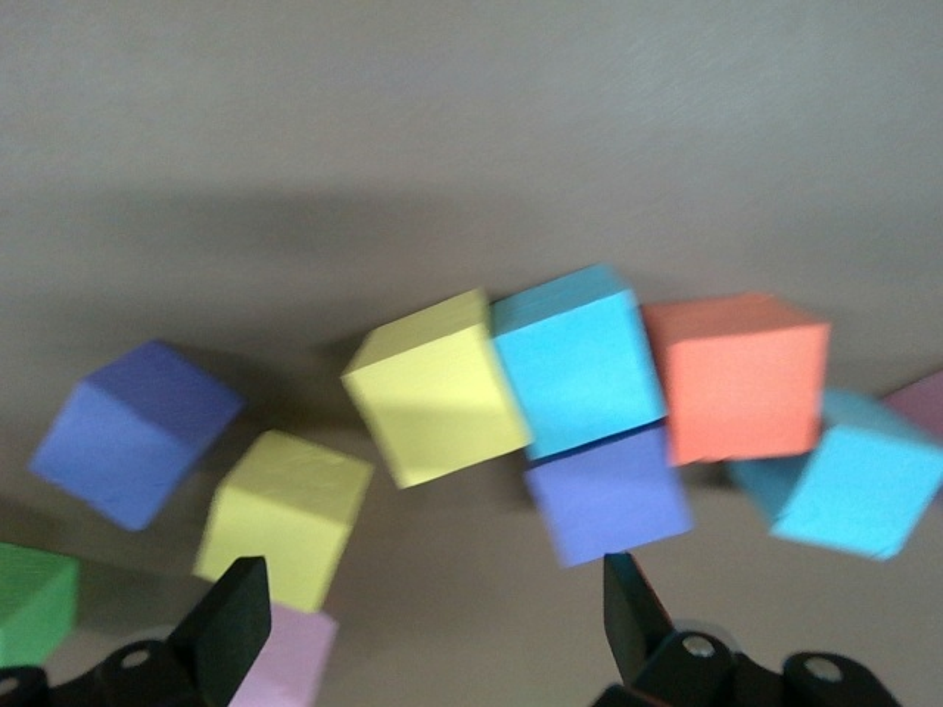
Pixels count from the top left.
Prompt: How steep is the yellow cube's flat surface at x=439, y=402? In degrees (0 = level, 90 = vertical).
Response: 2°.

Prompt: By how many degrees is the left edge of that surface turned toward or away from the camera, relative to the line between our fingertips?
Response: 0°.

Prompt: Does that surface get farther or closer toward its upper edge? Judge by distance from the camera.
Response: Closer.

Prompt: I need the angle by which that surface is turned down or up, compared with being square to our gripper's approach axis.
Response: Down by 13°.

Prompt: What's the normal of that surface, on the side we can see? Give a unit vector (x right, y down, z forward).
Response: (0.00, 0.33, -0.94)

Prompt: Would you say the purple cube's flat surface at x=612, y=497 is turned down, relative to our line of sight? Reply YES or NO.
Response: YES

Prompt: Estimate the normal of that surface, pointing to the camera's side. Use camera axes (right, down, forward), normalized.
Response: (-0.04, 0.34, -0.94)

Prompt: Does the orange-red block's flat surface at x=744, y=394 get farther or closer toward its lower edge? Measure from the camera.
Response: Farther.

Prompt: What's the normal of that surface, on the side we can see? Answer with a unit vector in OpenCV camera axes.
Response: (-0.03, 0.34, -0.94)

